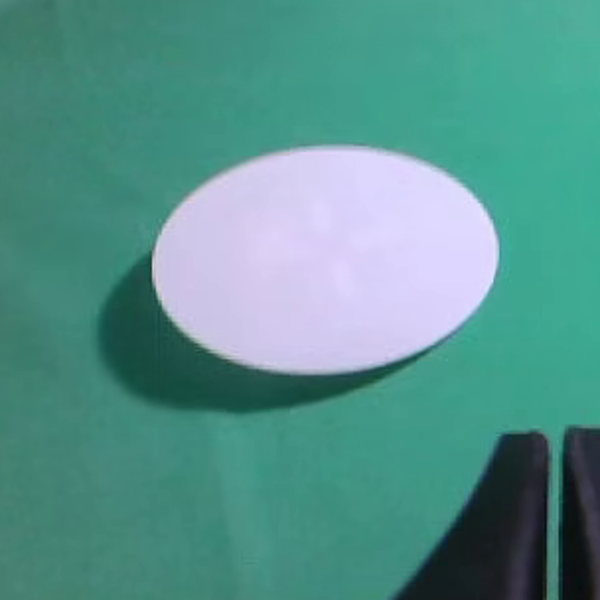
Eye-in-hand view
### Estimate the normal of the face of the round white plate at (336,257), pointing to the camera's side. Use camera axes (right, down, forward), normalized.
(-0.15, -0.72, -0.68)

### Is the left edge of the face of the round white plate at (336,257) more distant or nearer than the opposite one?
more distant

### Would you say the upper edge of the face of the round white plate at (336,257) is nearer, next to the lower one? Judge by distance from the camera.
no

